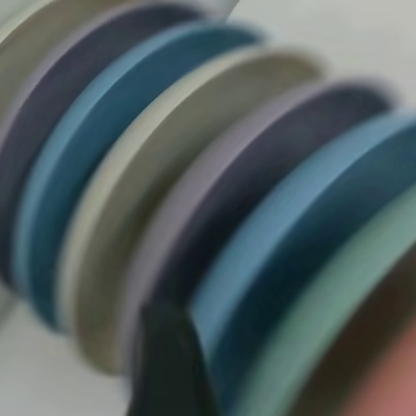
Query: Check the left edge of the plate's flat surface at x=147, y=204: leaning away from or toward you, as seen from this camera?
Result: toward me
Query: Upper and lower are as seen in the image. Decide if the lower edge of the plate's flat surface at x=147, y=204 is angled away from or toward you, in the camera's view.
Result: away from me
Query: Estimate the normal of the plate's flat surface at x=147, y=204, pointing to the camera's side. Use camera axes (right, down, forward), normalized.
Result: [0.76, 0.45, -0.48]
